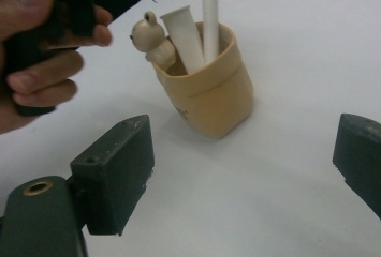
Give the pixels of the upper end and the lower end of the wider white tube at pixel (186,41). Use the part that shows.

(174,10) and (198,70)

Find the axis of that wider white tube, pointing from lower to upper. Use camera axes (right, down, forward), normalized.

x=-0.38, y=-0.86, z=-0.33

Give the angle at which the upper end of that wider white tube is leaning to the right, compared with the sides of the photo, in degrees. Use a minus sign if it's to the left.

-21

